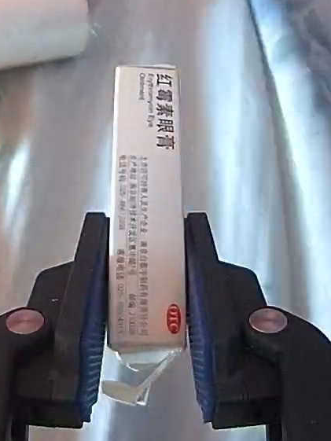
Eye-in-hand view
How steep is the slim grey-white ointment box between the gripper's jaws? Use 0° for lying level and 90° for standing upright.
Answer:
4°
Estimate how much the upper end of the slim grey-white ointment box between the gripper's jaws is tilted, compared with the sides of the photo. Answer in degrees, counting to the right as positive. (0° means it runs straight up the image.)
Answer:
1
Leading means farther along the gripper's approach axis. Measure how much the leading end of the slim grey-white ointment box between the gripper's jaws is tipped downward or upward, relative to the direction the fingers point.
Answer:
Up by 42°
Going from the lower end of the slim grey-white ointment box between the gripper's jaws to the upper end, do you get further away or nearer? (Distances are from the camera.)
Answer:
Further away
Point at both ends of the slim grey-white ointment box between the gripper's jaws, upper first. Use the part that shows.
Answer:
(149,64) and (146,404)
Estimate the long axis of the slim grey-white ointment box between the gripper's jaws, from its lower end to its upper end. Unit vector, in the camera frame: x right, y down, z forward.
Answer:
(-0.01, -0.94, 0.33)
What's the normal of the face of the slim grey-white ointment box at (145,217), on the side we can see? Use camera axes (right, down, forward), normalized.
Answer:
(0.08, -0.34, -0.94)
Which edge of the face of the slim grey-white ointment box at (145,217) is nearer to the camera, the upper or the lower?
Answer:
Lower
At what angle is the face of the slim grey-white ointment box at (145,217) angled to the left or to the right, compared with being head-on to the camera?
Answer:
Right by 2°
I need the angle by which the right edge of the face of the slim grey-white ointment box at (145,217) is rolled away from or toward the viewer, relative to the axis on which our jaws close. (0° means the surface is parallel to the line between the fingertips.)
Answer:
Away by 2°
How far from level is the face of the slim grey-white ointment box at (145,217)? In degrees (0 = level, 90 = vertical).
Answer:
4°
